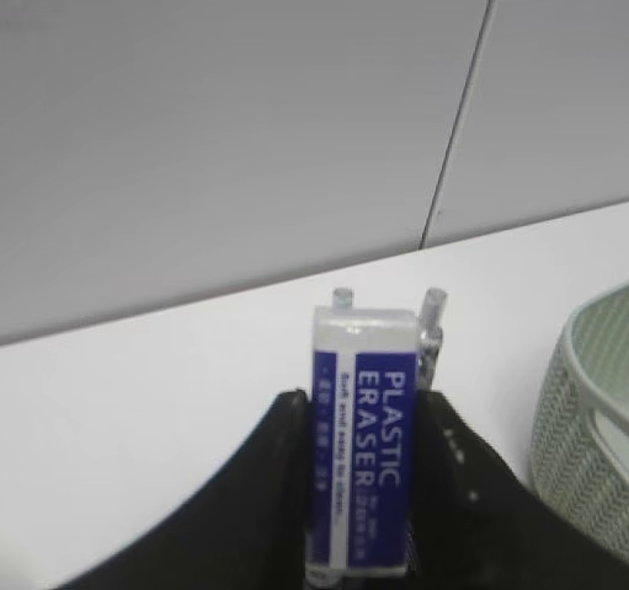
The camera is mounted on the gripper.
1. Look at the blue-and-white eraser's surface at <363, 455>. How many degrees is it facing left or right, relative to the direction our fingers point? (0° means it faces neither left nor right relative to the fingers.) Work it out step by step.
Normal (right, down, forward): (-0.02, 0.12, -0.99)
Fingers: (0.06, -0.40, 0.92)
Result: Right by 2 degrees.
